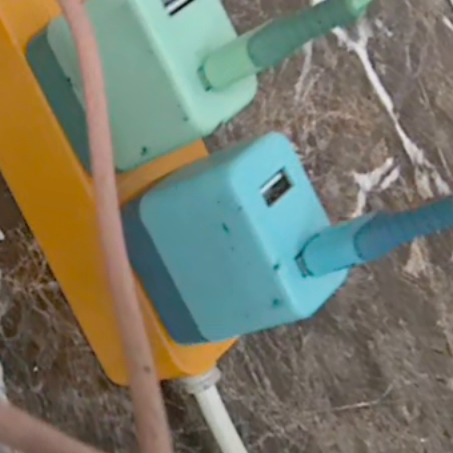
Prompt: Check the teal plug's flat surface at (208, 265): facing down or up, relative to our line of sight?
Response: Down.

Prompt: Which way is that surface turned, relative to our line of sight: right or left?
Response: Left.

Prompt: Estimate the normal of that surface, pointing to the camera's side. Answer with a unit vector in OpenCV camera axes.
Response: x=-0.51, y=0.45, z=-0.74

